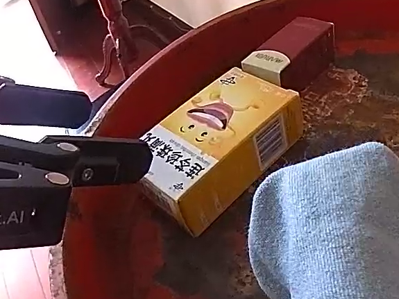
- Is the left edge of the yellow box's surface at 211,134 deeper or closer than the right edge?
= Deeper
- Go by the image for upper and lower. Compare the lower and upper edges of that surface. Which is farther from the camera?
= Upper
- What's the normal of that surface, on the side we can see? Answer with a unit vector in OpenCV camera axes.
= [-0.26, -0.70, -0.67]
